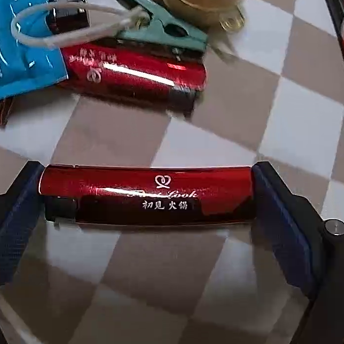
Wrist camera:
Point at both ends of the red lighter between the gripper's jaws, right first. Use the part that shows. x=255, y=194 and x=37, y=194
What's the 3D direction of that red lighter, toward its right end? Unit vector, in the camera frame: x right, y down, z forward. x=0.99, y=-0.01, z=0.11
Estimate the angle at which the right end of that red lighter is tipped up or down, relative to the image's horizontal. 0 degrees
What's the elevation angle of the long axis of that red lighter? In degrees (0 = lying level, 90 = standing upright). 0 degrees
